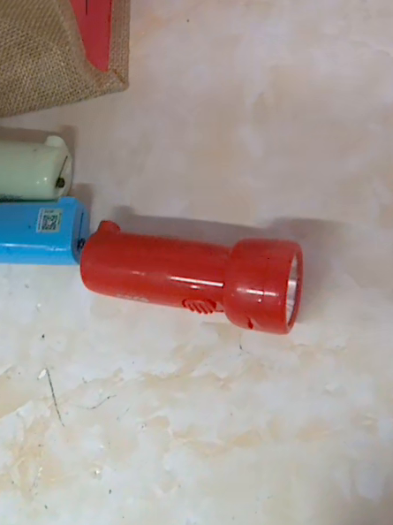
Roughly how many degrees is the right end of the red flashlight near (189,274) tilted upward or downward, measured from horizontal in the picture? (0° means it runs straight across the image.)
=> 9 degrees down
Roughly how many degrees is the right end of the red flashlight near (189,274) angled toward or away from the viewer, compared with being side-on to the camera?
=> 24 degrees toward
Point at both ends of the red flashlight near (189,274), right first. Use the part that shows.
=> (299,291) and (81,257)
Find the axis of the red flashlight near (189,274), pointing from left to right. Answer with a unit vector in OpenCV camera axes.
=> [0.91, 0.12, -0.39]
